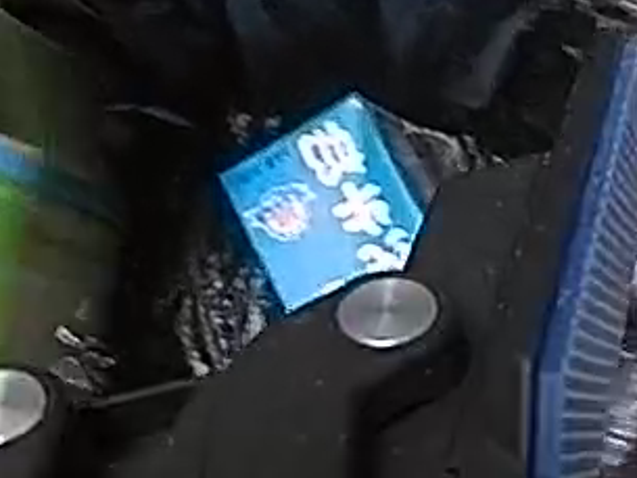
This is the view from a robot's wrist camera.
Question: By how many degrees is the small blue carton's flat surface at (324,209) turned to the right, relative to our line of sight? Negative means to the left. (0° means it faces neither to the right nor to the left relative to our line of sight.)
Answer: -19

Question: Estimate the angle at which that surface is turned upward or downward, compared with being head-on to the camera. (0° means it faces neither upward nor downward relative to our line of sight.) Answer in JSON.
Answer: {"direction": "up", "degrees": 6}

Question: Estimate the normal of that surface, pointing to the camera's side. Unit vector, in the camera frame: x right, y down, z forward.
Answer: x=-0.34, y=-0.07, z=-0.94

